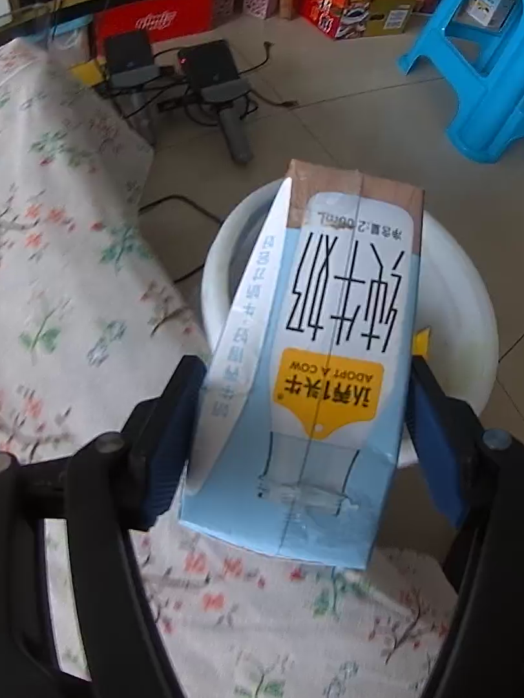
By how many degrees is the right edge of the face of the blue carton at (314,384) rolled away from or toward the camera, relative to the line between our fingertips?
1° away
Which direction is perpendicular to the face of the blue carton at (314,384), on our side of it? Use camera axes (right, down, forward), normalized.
[-0.06, -0.18, -0.98]
